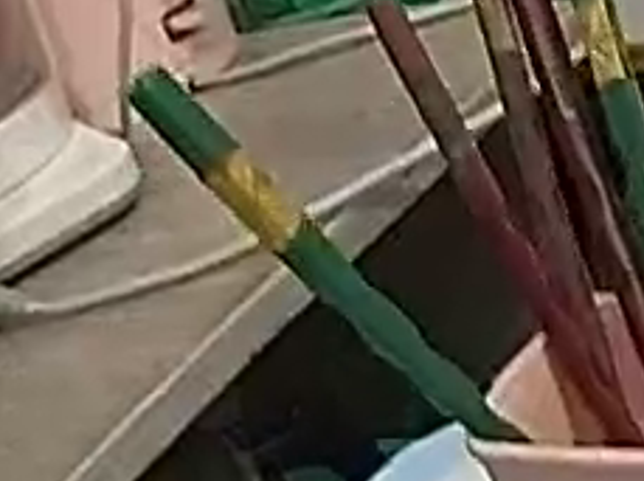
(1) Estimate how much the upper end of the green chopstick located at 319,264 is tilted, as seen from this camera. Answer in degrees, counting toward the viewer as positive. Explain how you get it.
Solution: Ends: upper 135,71; lower 510,452
Axis, lower to upper (right, down, forward): [-0.67, -0.65, -0.36]
Result: 22
